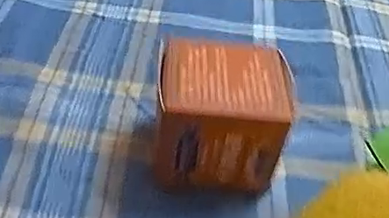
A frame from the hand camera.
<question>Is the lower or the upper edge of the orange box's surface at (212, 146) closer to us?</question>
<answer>the upper edge</answer>
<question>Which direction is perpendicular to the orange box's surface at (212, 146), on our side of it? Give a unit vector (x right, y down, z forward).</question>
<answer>[-0.02, 0.66, -0.75]</answer>
